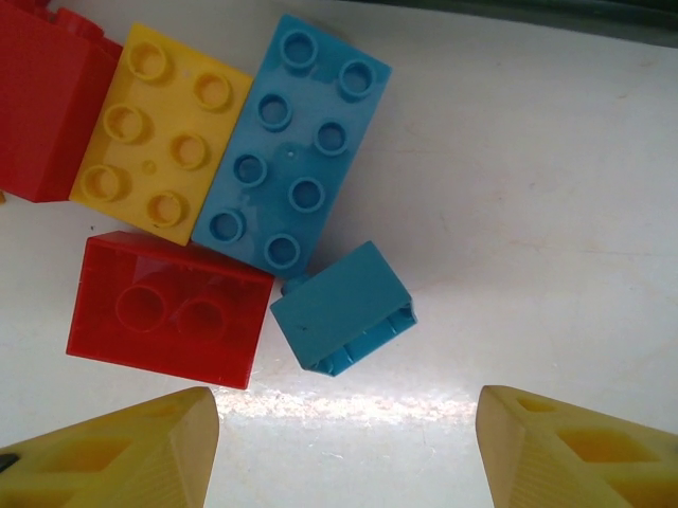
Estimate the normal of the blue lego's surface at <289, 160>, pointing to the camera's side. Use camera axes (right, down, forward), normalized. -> x=0.13, y=0.15, z=-0.98
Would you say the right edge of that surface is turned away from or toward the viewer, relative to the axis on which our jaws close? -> Away from the viewer
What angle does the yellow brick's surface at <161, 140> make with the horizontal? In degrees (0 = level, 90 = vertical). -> 2 degrees
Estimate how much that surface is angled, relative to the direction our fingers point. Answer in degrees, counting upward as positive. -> 16
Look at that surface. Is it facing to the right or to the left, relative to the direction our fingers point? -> To the right
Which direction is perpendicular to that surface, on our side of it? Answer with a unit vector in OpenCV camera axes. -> x=0.12, y=0.17, z=-0.98
